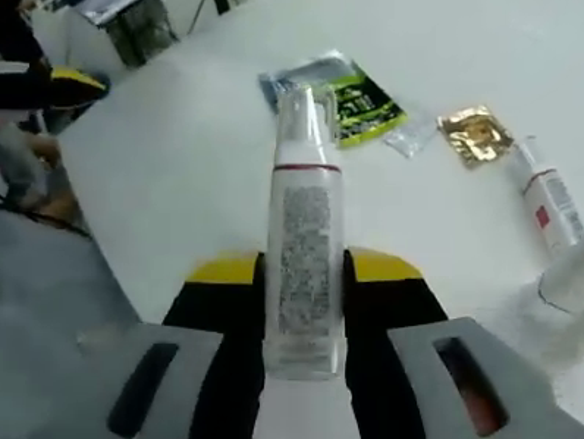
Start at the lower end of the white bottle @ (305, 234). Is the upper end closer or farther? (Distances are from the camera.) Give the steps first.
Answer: Ends: upper (309, 87); lower (301, 378)
Axis, lower to upper (right, down, forward): [0.04, -0.97, 0.22]
Result: Farther.
